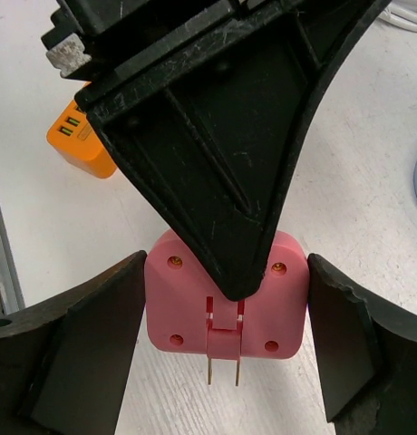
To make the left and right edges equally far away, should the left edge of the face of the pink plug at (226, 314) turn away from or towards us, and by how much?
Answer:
turn it towards us by 6°
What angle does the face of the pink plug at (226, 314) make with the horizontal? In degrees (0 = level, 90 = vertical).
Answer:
37°
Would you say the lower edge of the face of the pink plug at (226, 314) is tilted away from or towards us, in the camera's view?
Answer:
away from us
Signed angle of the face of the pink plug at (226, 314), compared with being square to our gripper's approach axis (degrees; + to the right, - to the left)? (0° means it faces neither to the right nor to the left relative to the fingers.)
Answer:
-3
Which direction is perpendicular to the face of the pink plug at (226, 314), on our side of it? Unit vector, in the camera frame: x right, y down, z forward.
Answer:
[-0.14, 0.30, -0.94]
